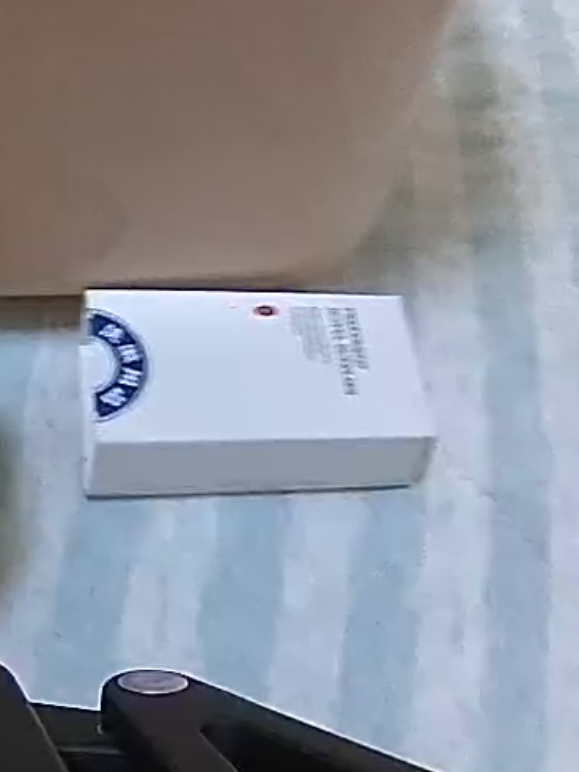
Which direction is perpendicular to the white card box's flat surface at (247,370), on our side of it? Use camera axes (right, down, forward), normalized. x=0.23, y=-0.54, z=-0.81
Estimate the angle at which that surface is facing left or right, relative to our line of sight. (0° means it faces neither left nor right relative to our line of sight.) 14 degrees right
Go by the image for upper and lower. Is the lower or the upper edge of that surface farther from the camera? The upper edge
